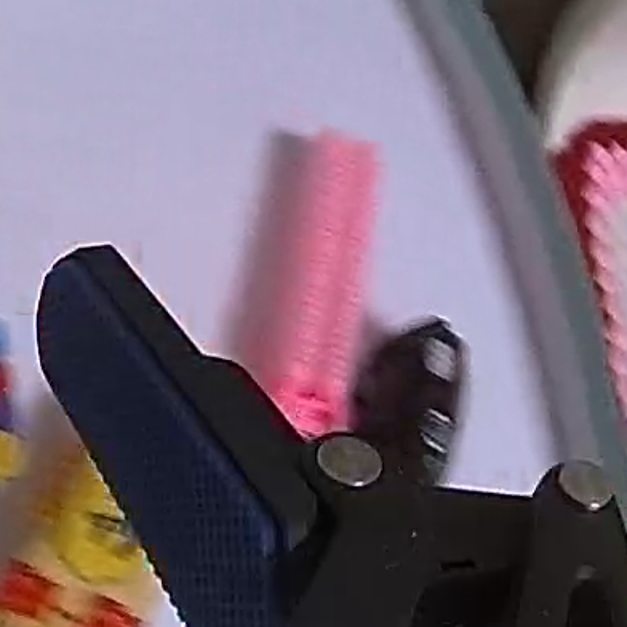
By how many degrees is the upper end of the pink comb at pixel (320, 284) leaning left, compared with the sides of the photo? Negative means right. -10
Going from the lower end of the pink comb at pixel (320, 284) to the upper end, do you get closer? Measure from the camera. nope
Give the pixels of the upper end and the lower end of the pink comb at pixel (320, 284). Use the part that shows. (342, 132) and (287, 434)
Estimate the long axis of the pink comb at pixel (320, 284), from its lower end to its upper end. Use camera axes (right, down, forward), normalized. x=0.14, y=-0.88, z=0.46
